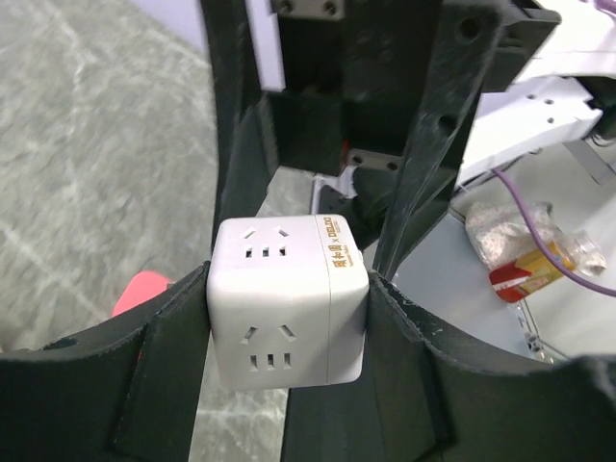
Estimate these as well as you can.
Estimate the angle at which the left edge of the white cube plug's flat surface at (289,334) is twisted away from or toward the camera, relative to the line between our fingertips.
Toward the camera by 6 degrees

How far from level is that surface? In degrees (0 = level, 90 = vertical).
70 degrees

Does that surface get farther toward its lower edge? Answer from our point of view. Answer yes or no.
Yes

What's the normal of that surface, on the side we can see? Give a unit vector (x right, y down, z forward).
[0.10, 0.46, -0.88]

